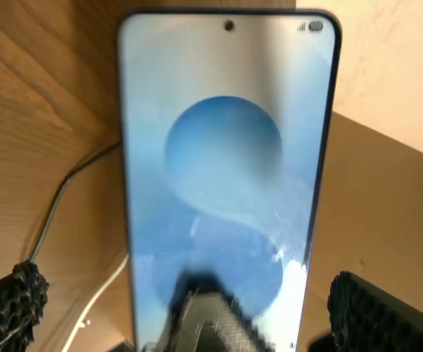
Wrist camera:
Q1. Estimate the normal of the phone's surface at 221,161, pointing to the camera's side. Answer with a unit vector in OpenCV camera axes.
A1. [0.08, 0.33, -0.94]

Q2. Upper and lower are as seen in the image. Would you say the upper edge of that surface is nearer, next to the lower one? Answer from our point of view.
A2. yes

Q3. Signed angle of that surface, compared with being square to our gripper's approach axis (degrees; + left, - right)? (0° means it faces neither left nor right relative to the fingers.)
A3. -1

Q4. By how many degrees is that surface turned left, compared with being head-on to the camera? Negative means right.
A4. -6

